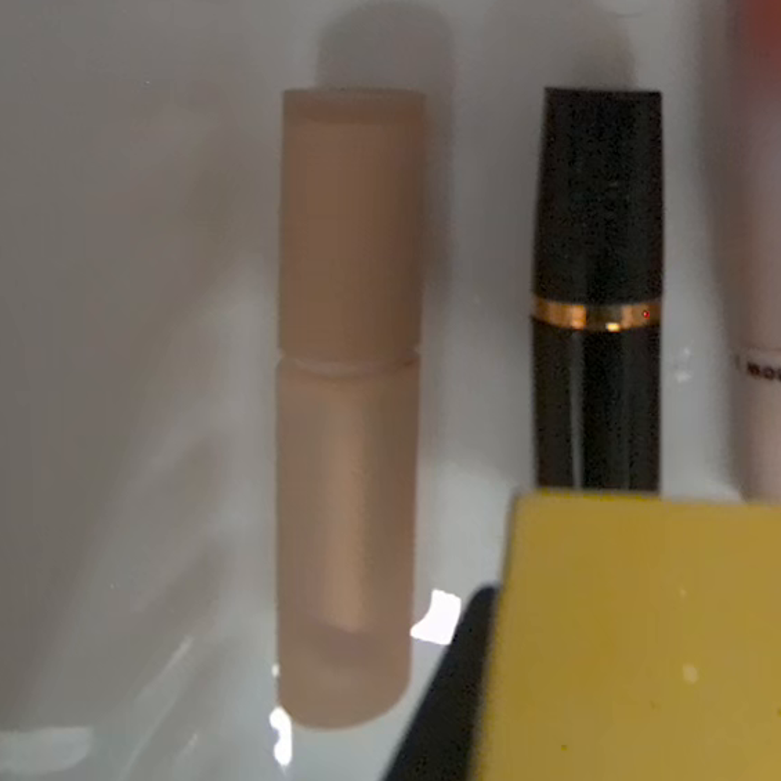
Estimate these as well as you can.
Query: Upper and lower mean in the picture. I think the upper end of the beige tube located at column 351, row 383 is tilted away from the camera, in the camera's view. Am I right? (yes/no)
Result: no
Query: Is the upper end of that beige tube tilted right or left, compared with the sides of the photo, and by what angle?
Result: right by 2°
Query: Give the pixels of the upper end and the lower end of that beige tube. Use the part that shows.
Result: column 358, row 90 and column 341, row 726
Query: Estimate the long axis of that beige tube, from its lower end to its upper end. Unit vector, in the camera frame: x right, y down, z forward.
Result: x=-0.01, y=-0.94, z=-0.34
